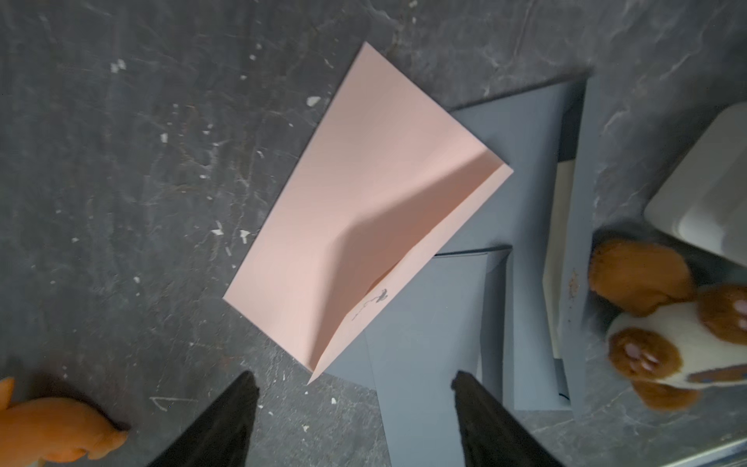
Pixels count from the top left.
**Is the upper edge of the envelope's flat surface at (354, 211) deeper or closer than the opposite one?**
Closer

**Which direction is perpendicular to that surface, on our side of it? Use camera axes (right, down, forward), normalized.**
(-0.16, 0.32, -0.93)

